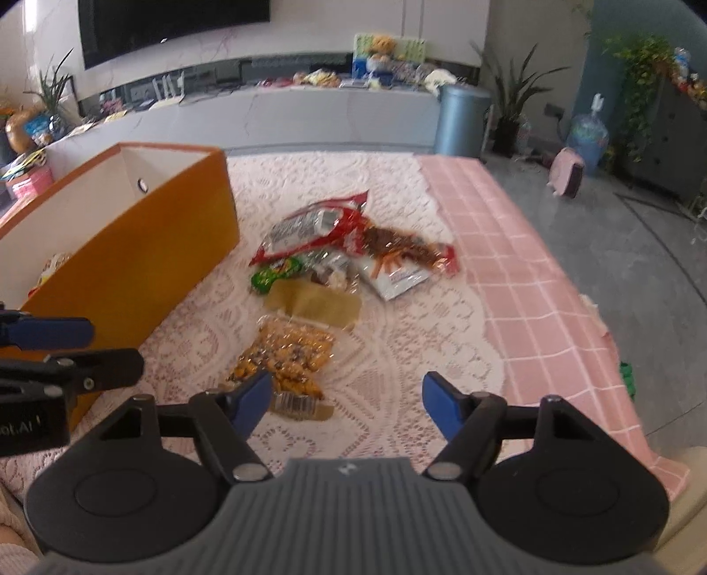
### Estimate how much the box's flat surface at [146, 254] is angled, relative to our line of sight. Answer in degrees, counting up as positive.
-18

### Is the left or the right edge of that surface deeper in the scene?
right

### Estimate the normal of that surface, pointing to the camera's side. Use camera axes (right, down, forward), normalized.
(0.91, 0.31, -0.26)

